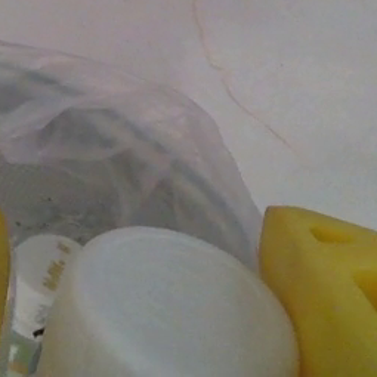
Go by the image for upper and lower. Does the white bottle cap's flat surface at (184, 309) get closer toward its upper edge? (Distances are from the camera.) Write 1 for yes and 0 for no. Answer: 0
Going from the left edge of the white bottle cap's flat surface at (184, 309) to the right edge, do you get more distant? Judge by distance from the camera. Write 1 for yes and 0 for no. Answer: 1
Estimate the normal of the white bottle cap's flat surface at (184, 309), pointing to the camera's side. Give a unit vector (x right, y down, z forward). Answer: x=0.21, y=-0.80, z=-0.56
